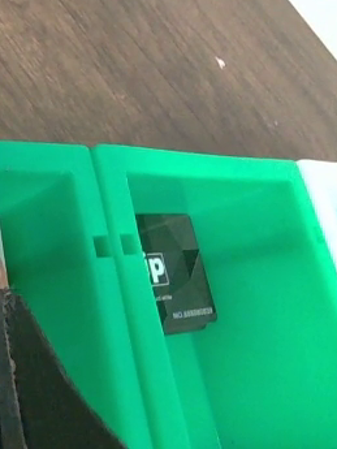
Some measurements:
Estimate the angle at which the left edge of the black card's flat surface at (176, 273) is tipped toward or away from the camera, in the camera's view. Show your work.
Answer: Normal (right, down, forward): x=0.71, y=-0.24, z=-0.67
Result: 47 degrees toward
